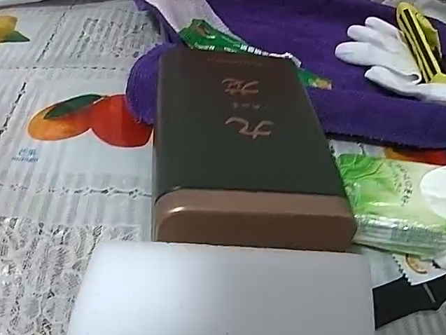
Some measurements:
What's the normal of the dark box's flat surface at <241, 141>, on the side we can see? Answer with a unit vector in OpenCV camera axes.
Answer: [0.13, -0.71, -0.69]
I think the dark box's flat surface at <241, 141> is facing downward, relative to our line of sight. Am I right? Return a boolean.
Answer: false
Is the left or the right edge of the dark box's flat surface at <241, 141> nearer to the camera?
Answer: the left edge
